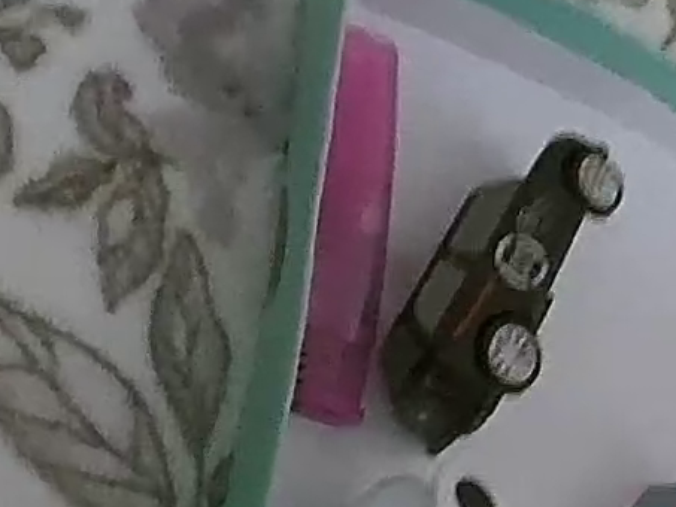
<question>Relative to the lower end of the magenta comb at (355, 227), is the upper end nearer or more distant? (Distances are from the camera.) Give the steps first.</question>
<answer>Ends: upper (372, 28); lower (320, 424)
Axis, lower to upper (right, down, forward): (0.15, -0.93, 0.33)
Result: more distant</answer>
